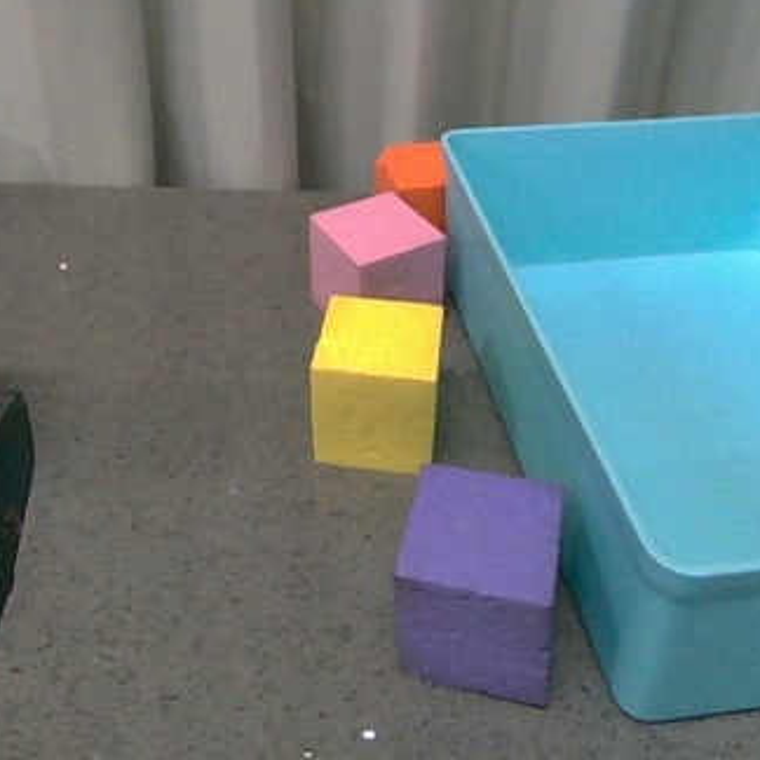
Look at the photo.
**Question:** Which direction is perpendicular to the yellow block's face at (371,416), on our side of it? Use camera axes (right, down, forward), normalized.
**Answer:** x=-0.13, y=0.69, z=-0.71

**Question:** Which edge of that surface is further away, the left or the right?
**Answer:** the left edge

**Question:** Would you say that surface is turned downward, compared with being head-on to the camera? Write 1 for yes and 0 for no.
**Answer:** 1

